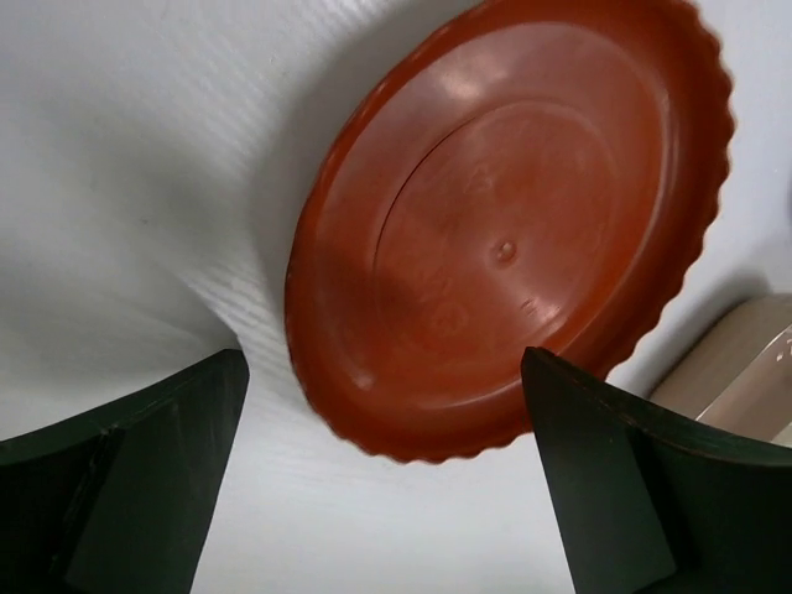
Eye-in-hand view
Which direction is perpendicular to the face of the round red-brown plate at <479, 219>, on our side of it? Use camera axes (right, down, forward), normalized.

x=0.42, y=0.49, z=-0.77

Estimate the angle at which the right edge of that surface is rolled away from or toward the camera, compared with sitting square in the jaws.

away by 25 degrees

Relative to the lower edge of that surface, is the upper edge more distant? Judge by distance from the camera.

no

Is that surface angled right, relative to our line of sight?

yes

